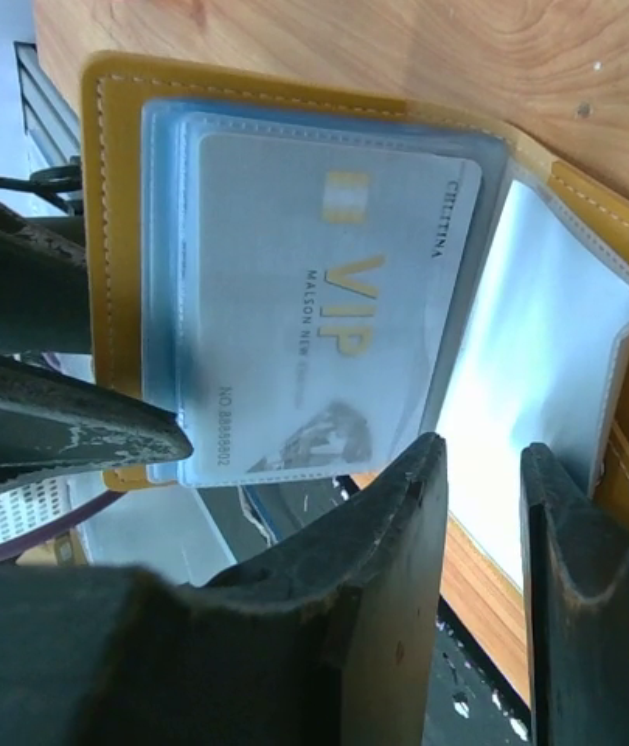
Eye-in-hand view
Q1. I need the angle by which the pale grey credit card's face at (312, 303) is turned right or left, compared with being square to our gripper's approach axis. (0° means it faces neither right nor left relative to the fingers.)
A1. 22° right.

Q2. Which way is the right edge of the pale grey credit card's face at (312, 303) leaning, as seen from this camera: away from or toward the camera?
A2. Away.

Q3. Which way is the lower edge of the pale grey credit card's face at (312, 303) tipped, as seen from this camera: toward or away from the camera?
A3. Away.

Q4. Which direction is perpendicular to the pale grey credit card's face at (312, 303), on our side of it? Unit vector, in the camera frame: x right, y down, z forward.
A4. (0.15, 0.60, -0.79)

